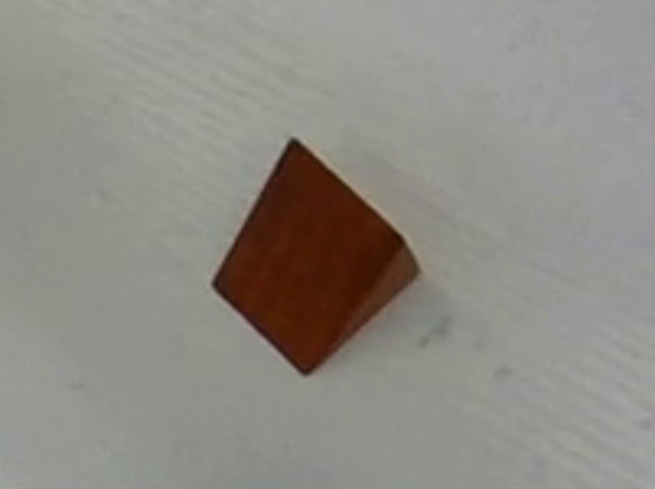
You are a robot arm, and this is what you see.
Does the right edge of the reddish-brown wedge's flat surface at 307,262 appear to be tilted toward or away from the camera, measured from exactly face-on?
Toward the camera.
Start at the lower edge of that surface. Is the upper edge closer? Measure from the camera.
Yes.
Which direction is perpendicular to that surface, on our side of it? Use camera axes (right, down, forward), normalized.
x=-0.60, y=0.30, z=-0.74
